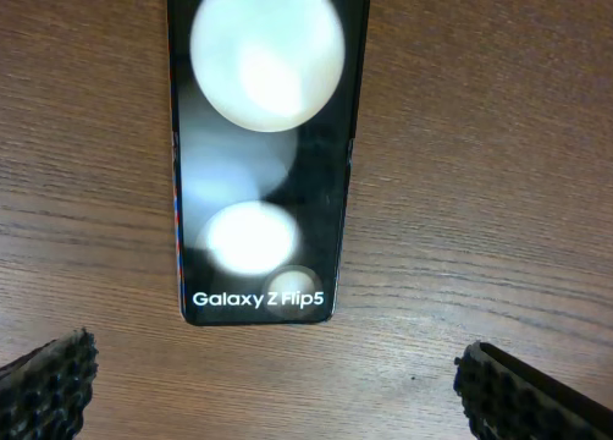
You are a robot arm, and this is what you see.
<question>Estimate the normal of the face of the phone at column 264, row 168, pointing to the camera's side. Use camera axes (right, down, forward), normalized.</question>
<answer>[0.14, 0.35, -0.93]</answer>
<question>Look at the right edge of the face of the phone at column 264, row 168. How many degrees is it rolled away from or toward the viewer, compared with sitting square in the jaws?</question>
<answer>Away by 6 degrees.</answer>
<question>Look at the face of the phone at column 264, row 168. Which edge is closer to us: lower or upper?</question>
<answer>Upper.</answer>
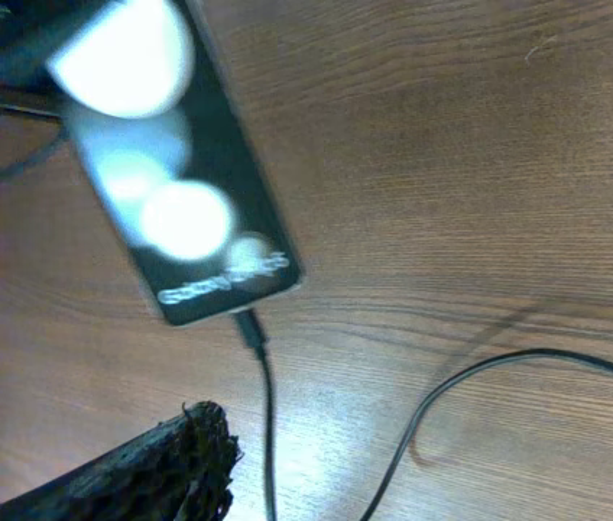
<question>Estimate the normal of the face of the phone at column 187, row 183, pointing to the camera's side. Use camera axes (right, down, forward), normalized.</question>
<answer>[-0.22, 0.23, -0.95]</answer>
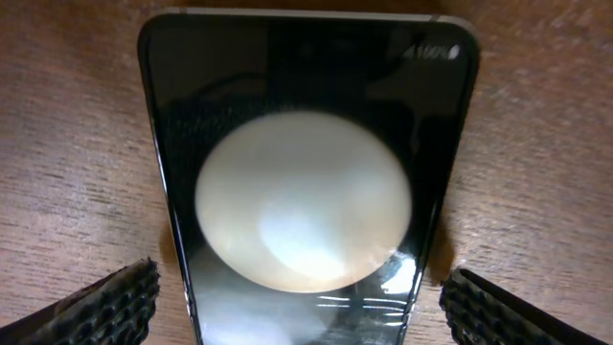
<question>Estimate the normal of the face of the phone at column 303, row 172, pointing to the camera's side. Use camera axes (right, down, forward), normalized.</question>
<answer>[-0.03, 0.44, -0.90]</answer>
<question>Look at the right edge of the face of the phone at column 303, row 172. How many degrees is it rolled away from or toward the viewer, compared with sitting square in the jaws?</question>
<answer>Toward by 1 degree.</answer>
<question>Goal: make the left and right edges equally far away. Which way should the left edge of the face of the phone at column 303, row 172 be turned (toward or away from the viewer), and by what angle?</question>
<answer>Turn it toward the viewer by 3 degrees.</answer>
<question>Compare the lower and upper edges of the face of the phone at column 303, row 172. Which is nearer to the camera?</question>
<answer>Upper.</answer>
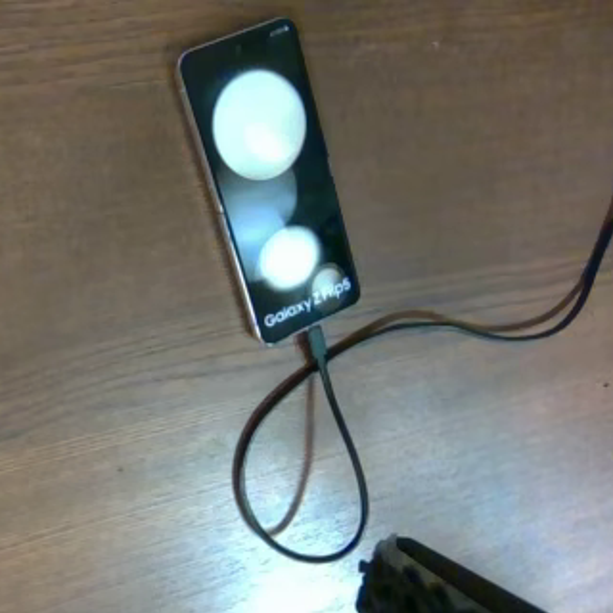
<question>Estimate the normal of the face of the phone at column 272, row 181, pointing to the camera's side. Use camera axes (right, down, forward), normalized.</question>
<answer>[0.57, 0.14, -0.81]</answer>
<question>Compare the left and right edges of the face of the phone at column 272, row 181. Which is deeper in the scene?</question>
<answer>Right.</answer>
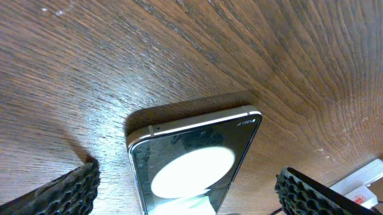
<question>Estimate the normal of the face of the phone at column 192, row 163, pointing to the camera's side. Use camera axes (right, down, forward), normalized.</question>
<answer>[0.36, 0.65, -0.67]</answer>
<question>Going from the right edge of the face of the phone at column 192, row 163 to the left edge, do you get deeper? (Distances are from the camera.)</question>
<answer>No.</answer>
